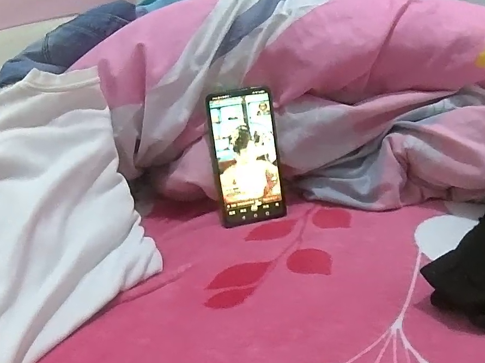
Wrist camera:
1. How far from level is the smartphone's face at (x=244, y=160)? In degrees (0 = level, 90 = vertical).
75°.
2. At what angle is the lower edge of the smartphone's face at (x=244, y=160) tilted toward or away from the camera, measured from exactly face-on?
Away from the camera by 1°.
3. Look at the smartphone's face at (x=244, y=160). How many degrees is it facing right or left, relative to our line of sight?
Right by 5°.
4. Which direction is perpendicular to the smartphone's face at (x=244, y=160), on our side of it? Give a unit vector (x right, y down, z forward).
x=0.09, y=0.06, z=-0.99
